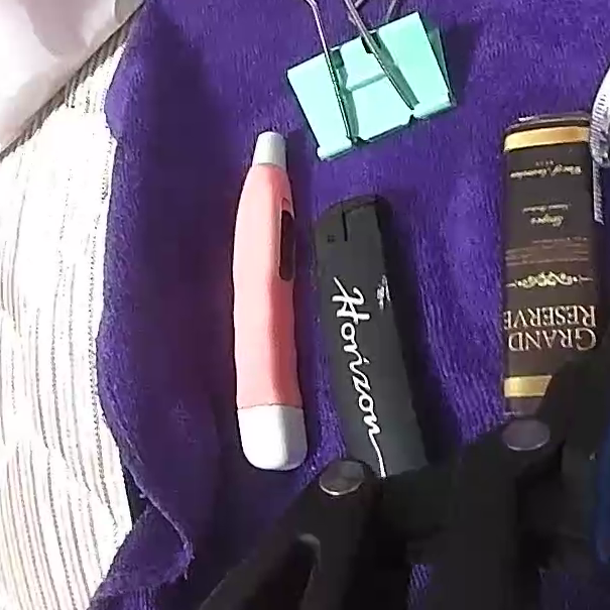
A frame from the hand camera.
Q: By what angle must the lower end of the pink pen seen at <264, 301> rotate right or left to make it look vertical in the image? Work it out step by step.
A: Ends: lower <278, 470>; upper <273, 132>
Result: turn it left by 1°
